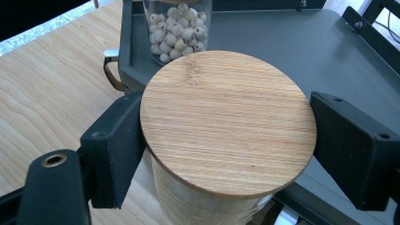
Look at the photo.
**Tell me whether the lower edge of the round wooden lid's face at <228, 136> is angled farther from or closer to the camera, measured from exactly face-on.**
closer

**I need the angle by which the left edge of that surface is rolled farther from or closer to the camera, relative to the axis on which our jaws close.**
3° closer

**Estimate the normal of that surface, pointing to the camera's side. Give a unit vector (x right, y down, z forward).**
x=0.04, y=-0.57, z=-0.82

